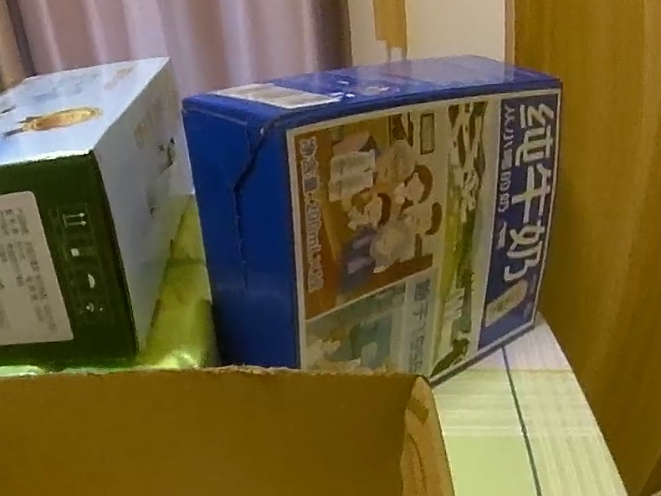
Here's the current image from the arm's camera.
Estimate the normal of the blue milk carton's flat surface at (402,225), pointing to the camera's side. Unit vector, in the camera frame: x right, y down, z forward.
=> [0.66, 0.32, -0.68]
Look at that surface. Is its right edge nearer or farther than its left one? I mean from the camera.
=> Farther.
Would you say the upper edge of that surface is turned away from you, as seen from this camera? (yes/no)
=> No.
